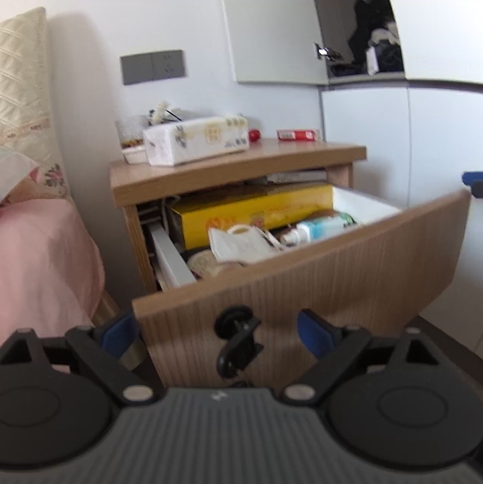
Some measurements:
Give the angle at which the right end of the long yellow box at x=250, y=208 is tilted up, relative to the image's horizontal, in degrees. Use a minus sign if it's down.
9
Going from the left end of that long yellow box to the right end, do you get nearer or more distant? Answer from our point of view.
more distant
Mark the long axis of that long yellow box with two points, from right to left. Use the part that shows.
x=333, y=196 and x=167, y=222
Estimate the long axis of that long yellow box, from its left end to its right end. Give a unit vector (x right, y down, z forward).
x=0.87, y=-0.19, z=0.46
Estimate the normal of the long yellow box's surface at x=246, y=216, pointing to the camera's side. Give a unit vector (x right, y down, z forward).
x=0.52, y=0.26, z=-0.81
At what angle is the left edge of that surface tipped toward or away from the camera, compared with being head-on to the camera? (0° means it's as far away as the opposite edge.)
toward the camera by 33 degrees
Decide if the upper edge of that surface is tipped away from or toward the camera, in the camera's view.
toward the camera
